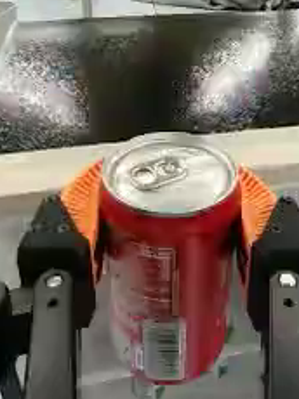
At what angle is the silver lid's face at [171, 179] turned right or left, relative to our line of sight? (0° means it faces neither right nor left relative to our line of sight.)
0°
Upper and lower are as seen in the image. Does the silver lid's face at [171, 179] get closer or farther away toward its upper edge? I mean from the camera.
Farther away
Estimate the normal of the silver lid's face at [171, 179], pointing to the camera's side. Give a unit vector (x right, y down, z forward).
[-0.03, -0.75, -0.66]
